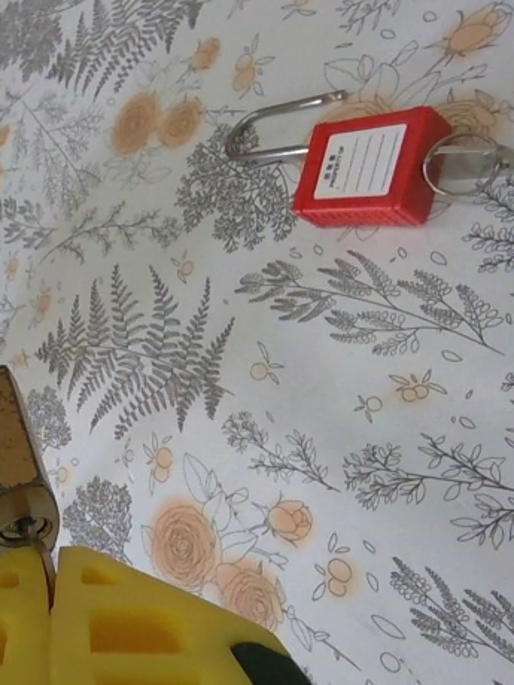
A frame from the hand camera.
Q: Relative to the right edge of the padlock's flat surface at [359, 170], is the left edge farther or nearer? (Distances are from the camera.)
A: Farther
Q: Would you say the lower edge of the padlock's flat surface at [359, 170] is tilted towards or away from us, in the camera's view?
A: Towards
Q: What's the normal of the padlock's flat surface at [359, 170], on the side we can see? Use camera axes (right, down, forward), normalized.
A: x=-0.57, y=-0.20, z=-0.80
